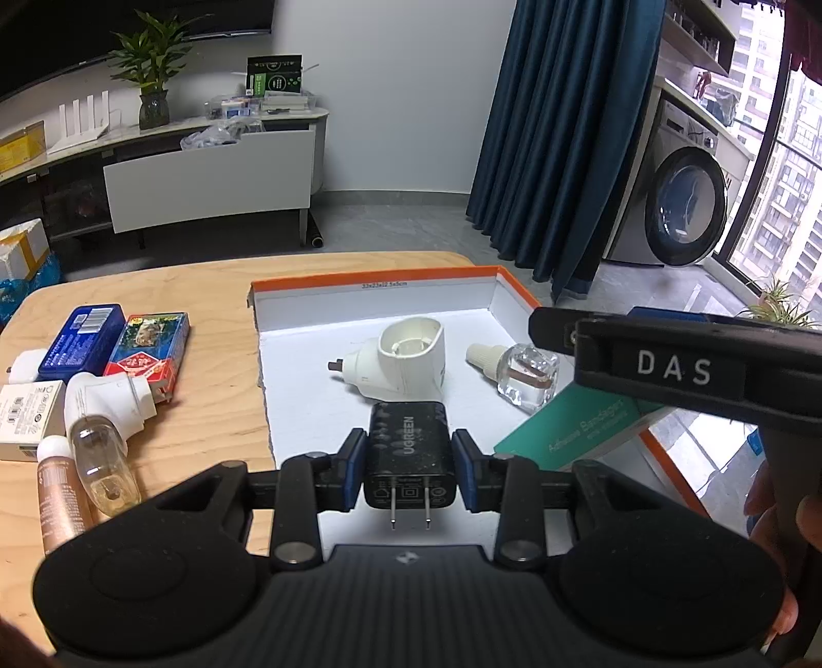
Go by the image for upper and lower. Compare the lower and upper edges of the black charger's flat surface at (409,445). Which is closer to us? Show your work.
Normal (right, down, forward): (-0.03, -0.91, -0.41)
Result: Lower.

